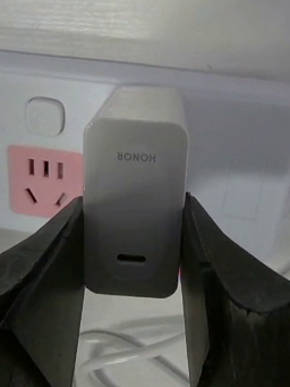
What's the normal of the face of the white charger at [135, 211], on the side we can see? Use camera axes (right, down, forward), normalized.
(-0.05, 0.37, -0.93)
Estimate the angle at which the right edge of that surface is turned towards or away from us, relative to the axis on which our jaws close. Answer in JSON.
{"direction": "towards", "degrees": 2}
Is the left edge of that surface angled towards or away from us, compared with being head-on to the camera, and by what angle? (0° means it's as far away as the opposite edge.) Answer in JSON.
{"direction": "away", "degrees": 5}
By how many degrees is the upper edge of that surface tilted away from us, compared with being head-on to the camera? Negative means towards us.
-24
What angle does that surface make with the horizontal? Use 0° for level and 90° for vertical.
8°
